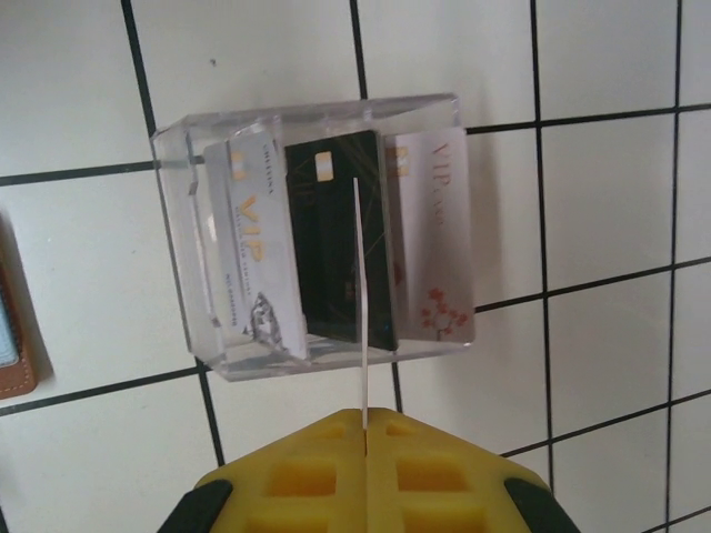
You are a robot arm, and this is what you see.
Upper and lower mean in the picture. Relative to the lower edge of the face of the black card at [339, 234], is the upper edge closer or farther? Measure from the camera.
closer
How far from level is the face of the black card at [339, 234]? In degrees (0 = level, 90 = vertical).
52°
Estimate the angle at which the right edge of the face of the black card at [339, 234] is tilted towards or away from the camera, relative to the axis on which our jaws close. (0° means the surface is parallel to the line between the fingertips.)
36° towards the camera
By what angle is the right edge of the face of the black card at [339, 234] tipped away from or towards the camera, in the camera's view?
39° towards the camera
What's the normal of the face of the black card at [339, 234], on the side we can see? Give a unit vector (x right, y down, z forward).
[-0.59, 0.19, -0.78]
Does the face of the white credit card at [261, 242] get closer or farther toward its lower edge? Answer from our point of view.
farther
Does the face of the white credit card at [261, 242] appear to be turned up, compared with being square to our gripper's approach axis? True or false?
true
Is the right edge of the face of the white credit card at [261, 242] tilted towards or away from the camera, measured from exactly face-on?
towards the camera
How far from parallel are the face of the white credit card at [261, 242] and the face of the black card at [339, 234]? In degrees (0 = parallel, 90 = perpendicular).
8°
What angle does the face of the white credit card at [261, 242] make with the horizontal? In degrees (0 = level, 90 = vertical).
60°
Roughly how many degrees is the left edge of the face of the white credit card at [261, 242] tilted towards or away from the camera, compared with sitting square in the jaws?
44° away from the camera
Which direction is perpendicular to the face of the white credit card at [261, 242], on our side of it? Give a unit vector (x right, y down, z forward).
[-0.70, 0.20, -0.69]
